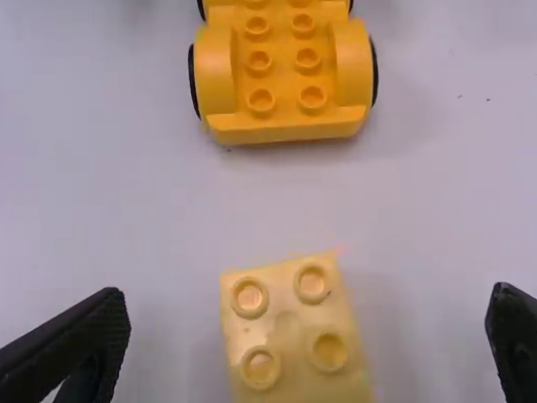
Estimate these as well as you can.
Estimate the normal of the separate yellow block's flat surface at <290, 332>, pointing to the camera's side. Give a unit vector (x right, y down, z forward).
x=-0.01, y=-0.32, z=-0.95
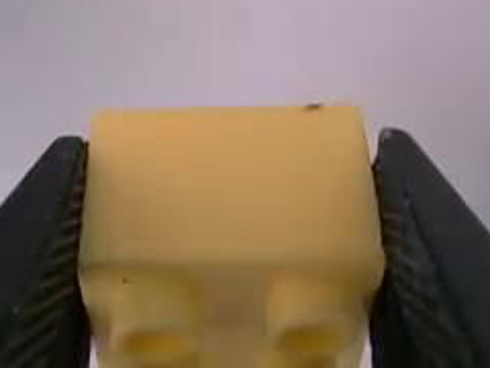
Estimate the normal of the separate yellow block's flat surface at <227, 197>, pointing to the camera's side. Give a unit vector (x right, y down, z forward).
x=-0.02, y=-0.48, z=-0.88
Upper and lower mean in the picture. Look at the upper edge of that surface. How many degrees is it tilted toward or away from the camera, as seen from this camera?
away by 28°
